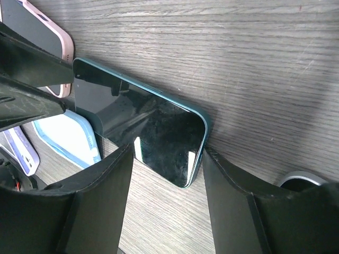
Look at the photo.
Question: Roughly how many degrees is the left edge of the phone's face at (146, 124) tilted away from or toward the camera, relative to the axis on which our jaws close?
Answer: Away by 36°

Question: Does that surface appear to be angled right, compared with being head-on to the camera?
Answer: No

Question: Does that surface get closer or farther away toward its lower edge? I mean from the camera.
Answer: Farther away

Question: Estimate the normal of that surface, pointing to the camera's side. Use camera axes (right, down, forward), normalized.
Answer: x=-0.59, y=0.31, z=-0.75

